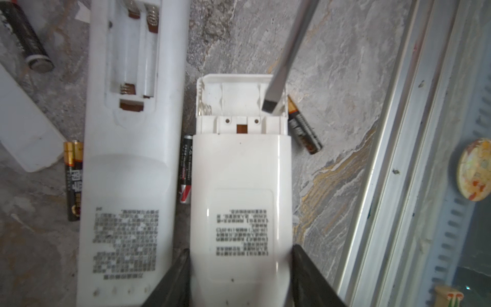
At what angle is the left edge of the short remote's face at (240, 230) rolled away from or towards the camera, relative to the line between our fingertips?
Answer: away by 1°
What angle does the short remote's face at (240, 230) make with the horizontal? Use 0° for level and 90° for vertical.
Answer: 14°
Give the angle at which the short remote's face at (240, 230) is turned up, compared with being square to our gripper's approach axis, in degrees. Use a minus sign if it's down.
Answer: 31
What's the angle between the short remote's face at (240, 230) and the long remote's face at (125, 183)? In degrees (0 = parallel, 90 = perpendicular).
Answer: 14°
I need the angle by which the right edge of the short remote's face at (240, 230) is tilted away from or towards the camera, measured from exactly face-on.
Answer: 0°
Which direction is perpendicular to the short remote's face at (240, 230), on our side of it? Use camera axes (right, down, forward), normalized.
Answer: (0.03, -0.10, -0.99)
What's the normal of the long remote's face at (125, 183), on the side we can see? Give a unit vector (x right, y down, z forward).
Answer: (0.23, 0.05, -0.97)
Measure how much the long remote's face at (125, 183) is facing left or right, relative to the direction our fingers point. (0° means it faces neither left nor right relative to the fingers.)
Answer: right by 12°
